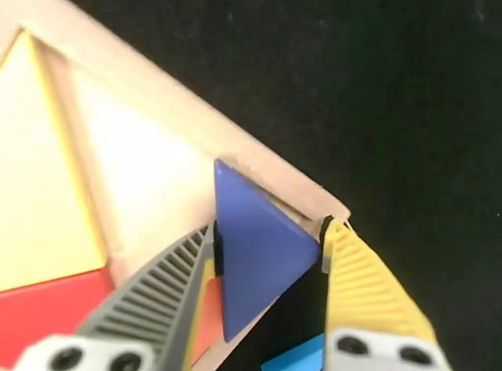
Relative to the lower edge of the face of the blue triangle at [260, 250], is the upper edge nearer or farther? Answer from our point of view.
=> Nearer.
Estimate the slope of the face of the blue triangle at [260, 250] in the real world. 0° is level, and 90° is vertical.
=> 14°.
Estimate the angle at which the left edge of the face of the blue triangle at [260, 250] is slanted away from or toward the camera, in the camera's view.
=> Toward by 2°.
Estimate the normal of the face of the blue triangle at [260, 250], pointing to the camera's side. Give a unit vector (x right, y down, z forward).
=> x=0.00, y=0.36, z=-0.93
